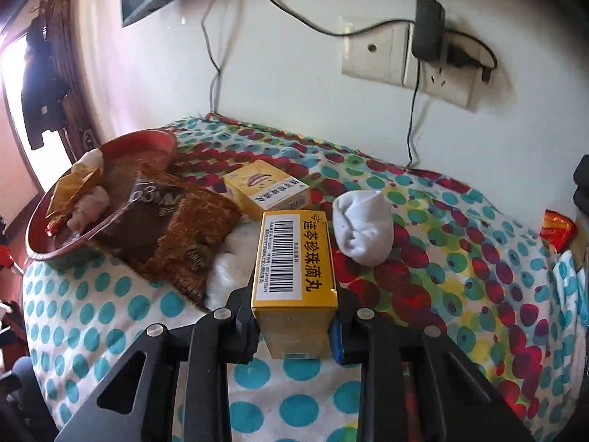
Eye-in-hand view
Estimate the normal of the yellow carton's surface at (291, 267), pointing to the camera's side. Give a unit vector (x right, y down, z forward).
[0.01, -0.77, -0.64]
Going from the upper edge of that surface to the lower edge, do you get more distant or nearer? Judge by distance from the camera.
Nearer
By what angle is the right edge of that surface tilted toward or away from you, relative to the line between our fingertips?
0 degrees
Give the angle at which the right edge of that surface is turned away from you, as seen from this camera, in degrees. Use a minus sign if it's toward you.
0
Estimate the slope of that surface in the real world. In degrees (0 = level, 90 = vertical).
7 degrees
